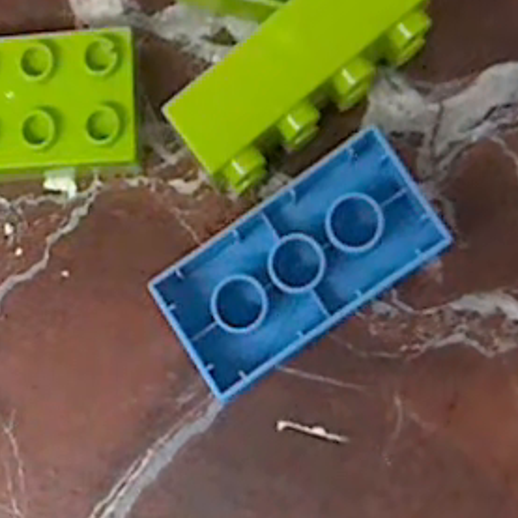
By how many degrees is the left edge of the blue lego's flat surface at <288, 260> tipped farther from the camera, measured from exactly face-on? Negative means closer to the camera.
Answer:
-4
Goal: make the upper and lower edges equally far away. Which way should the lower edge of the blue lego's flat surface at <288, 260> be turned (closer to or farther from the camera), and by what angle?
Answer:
turn it 1° closer to the camera
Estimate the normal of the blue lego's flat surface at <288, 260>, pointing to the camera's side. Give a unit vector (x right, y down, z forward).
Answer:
(0.05, 0.02, -1.00)
